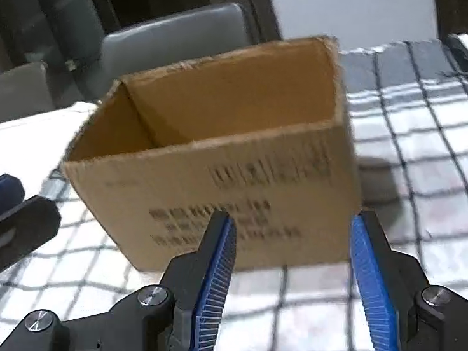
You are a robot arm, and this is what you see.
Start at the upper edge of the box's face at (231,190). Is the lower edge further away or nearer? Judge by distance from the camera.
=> Further away.
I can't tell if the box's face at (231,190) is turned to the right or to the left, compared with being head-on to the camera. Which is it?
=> To the left.
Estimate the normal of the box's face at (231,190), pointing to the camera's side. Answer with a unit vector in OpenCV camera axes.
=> x=-0.16, y=0.69, z=-0.70
